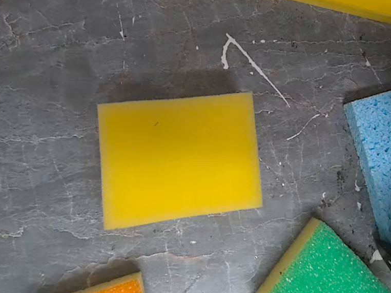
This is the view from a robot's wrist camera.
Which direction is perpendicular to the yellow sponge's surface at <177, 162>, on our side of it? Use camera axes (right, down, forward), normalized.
x=0.10, y=-0.03, z=-0.99

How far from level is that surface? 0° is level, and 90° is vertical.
1°.

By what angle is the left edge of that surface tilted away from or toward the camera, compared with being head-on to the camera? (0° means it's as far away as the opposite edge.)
3° toward.

